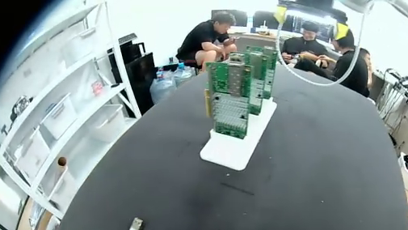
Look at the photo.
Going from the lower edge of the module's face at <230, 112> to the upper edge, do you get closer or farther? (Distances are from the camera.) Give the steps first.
Normal (right, down, forward): [-0.48, 0.49, -0.73]
Result: closer
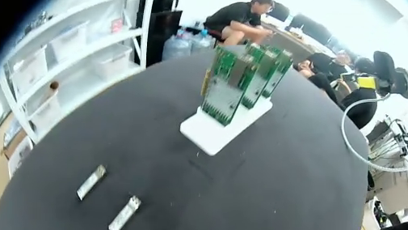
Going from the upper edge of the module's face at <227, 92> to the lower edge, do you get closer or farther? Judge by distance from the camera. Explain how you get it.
Normal (right, down, forward): [-0.62, 0.44, -0.65]
Result: farther
